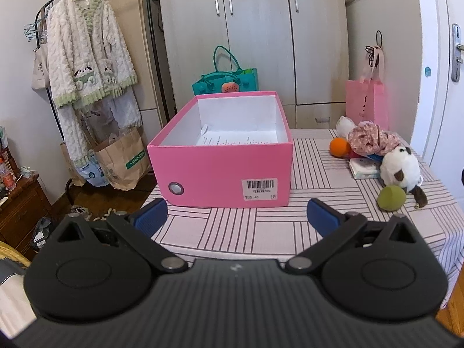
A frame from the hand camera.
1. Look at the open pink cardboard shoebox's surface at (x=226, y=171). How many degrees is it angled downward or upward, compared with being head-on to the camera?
Down by 35 degrees.
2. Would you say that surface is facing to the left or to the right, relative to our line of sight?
Left.
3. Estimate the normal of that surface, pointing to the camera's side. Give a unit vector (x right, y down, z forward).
x=-0.12, y=0.58, z=-0.81
